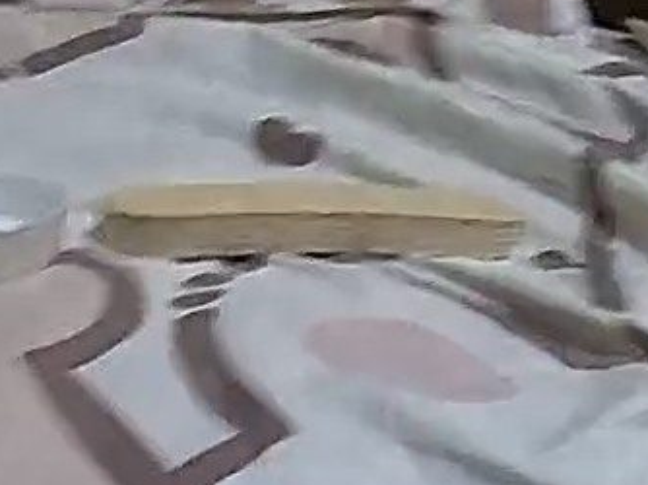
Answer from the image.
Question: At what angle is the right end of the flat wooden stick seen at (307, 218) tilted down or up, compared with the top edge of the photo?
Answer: 0°

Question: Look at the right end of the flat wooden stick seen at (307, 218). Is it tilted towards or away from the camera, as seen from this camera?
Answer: Away

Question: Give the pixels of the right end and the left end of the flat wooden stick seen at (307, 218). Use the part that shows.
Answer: (526, 230) and (88, 227)

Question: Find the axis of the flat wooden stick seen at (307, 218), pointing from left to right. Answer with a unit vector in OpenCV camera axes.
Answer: [0.90, -0.01, 0.43]

